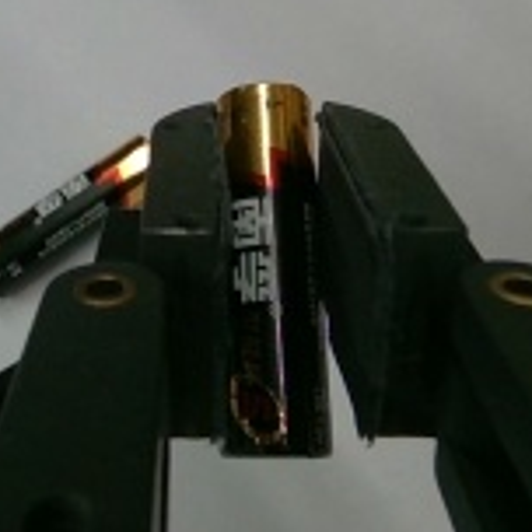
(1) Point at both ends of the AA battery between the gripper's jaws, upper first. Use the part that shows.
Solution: (273, 85) and (272, 454)
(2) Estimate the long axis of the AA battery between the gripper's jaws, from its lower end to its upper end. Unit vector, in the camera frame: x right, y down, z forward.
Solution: (0.01, -0.92, 0.40)
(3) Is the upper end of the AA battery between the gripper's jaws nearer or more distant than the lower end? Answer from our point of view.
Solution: More distant.
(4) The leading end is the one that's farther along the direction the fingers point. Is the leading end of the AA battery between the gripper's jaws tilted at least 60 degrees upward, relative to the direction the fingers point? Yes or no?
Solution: No.
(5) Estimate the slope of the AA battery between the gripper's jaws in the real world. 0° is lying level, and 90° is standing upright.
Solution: 2 degrees.
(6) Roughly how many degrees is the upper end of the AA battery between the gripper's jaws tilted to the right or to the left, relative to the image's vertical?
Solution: 0 degrees.
